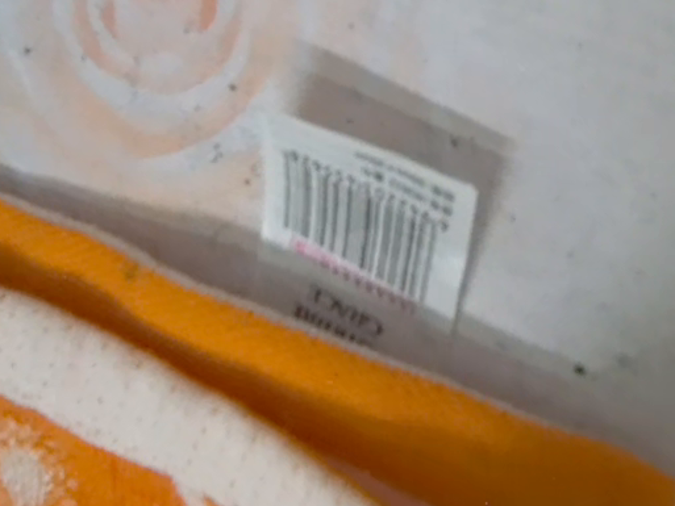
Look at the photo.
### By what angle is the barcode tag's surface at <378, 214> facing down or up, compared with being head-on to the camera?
19 degrees down.

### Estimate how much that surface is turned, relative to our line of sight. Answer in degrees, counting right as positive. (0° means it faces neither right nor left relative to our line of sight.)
-31

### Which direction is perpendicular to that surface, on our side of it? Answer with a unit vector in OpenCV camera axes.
x=-0.54, y=0.31, z=-0.79

